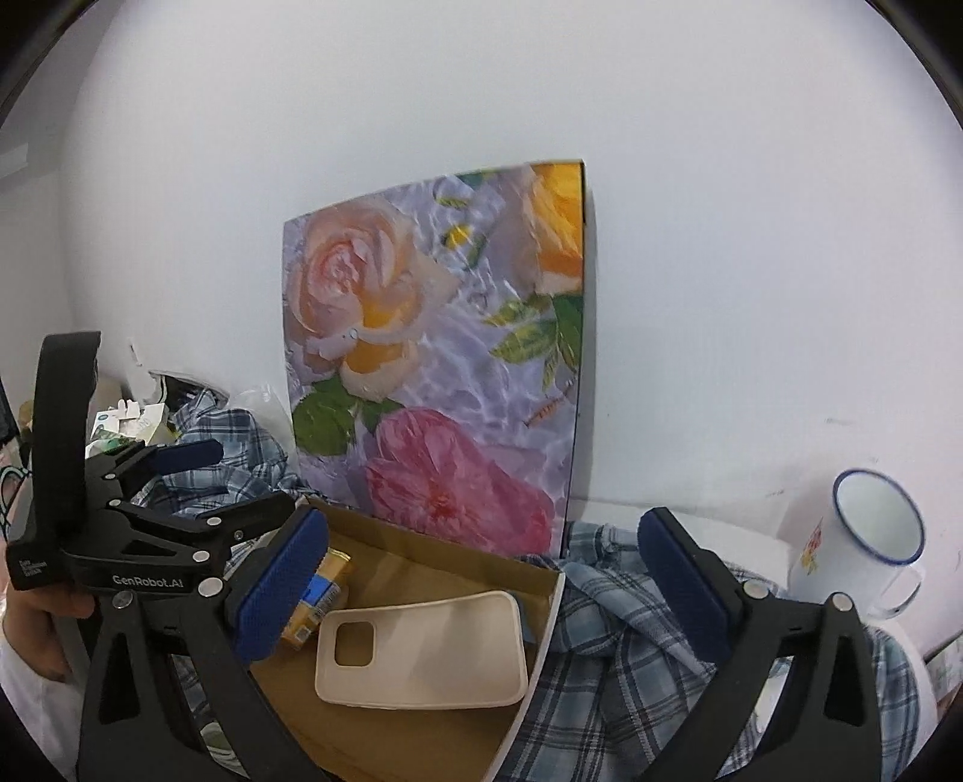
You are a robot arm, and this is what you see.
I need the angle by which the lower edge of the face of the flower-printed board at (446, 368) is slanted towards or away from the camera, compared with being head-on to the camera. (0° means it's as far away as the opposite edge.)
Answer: Away by 11 deg.
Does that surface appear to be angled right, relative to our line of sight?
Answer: No.
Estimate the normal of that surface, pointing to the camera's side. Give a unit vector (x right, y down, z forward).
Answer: (-0.42, 0.21, -0.88)
